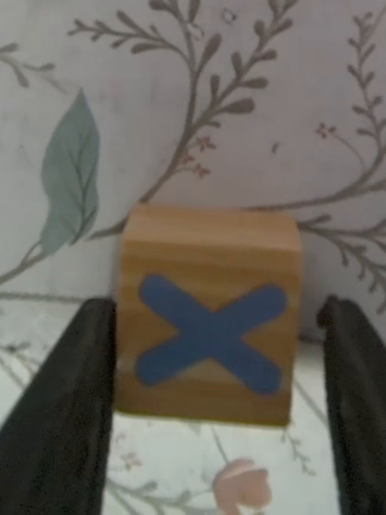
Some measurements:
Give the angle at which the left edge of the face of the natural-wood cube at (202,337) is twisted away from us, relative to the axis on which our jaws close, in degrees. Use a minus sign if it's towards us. 4
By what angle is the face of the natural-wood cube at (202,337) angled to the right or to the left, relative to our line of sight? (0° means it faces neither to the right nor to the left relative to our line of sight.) To the left by 6°.
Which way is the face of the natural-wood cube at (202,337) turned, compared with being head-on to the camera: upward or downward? Downward.
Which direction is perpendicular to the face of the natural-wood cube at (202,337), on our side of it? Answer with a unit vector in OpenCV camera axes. (-0.11, 0.41, -0.91)
